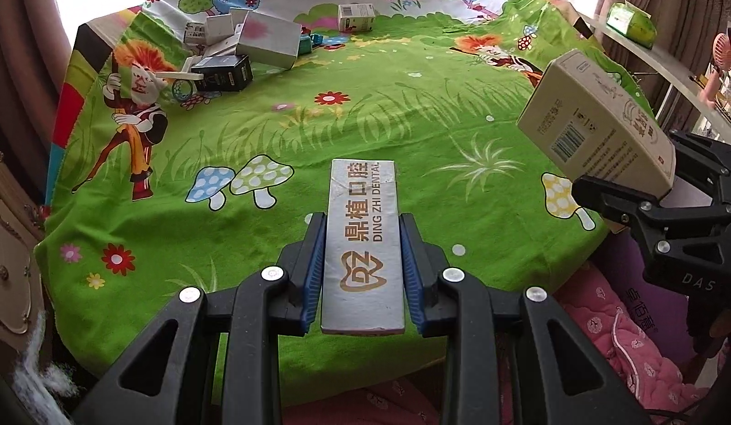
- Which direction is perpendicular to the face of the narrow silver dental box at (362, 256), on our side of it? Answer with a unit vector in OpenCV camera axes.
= x=0.01, y=-0.51, z=-0.86
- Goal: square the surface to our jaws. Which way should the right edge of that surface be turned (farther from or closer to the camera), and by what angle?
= Turn it 1 deg farther from the camera.
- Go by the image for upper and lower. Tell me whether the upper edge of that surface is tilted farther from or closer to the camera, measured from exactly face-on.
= Farther.
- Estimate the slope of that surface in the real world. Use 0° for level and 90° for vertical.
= 4 deg.
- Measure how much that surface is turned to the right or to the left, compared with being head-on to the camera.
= 0 deg.
